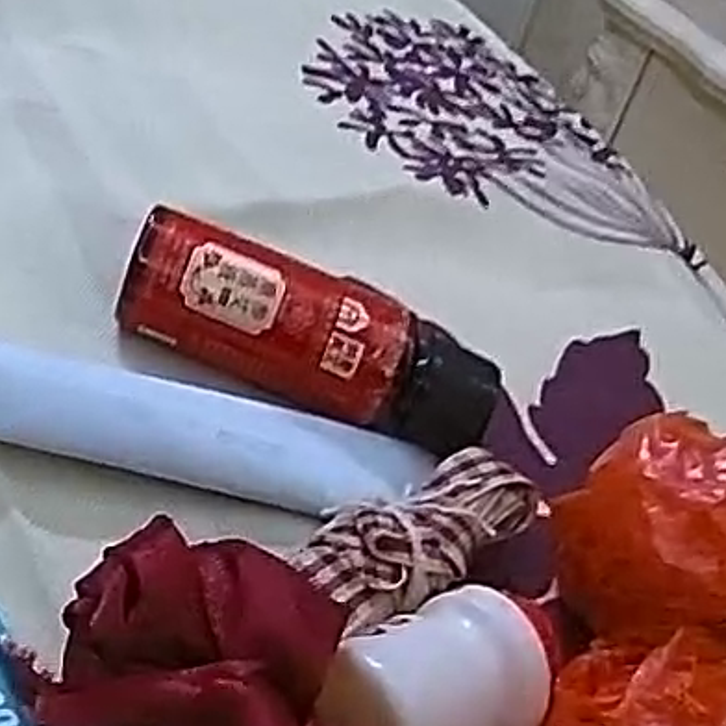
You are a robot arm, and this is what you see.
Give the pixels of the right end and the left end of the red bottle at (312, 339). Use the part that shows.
(489, 424) and (130, 260)
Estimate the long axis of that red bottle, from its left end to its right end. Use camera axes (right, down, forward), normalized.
x=0.90, y=0.39, z=0.18
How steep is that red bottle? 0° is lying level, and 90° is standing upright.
2°
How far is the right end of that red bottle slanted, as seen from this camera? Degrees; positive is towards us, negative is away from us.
-8
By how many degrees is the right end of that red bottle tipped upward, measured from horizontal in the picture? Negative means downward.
-25
